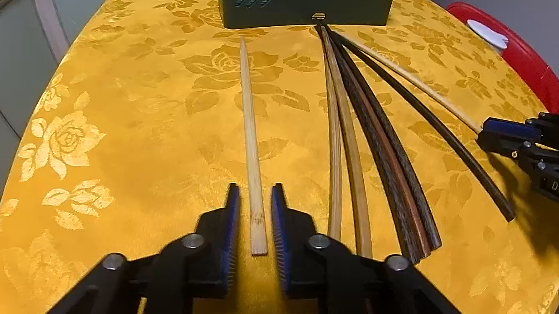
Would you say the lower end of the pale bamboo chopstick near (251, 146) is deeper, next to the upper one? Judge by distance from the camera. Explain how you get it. Ends: lower (260, 255); upper (242, 36)
Axis, upper to lower (right, down, forward): [0.13, 0.81, -0.58]
Result: Nope
